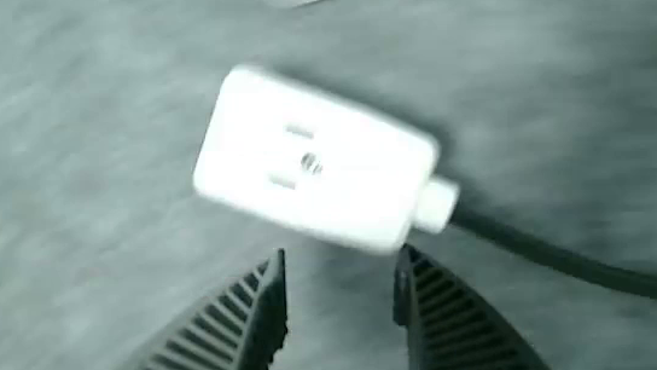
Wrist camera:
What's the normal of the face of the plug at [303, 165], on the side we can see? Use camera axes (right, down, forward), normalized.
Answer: (-0.10, 0.10, -0.99)
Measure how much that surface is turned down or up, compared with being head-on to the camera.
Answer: Down by 3 degrees.
